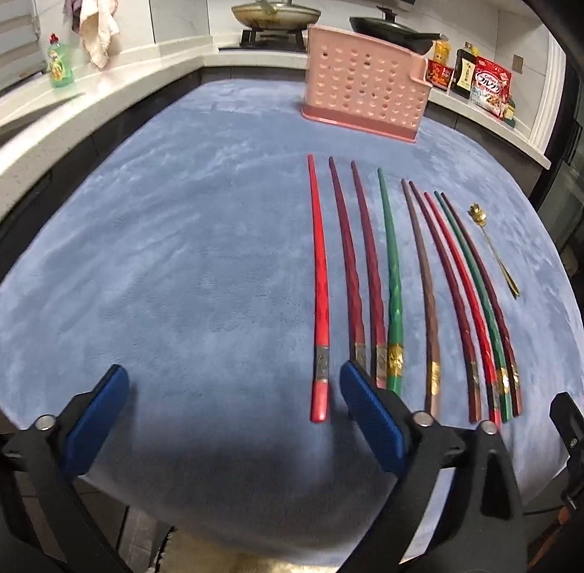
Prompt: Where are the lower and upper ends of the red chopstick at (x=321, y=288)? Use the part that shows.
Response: (x=318, y=422) and (x=309, y=154)

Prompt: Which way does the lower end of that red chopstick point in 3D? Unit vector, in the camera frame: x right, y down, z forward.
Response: [-0.03, 0.81, -0.58]

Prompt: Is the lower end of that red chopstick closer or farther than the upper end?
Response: closer

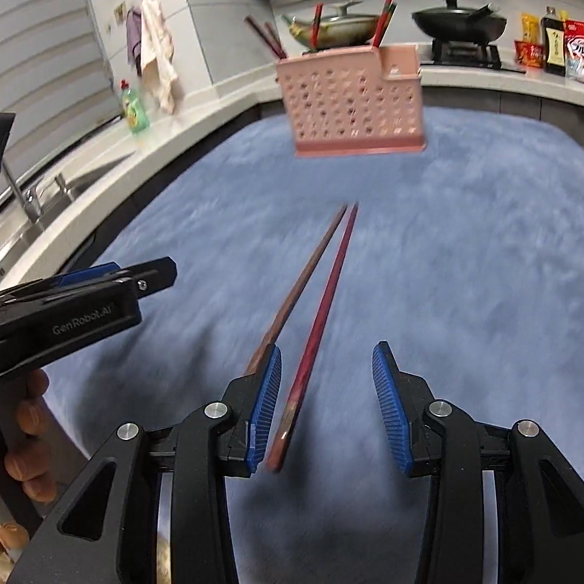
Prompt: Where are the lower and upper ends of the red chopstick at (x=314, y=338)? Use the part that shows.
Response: (x=272, y=471) and (x=356, y=204)

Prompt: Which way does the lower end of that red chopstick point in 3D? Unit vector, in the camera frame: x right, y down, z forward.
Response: [-0.31, 0.74, -0.59]

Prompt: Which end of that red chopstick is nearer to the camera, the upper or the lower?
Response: lower

